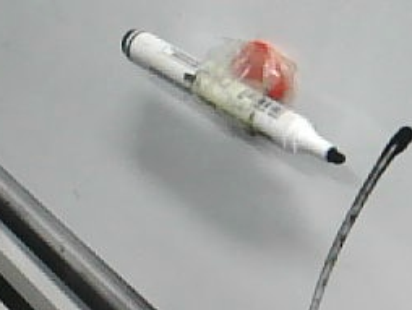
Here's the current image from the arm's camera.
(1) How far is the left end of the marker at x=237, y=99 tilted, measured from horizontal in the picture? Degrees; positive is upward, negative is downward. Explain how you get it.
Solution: Ends: left x=125, y=34; right x=343, y=161
Result: 30
